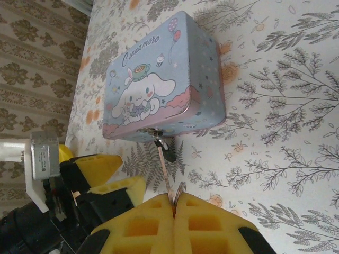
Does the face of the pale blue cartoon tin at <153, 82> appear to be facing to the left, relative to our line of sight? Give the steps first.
Normal (right, down, forward): x=-0.70, y=-0.17, z=-0.69
Result: Yes
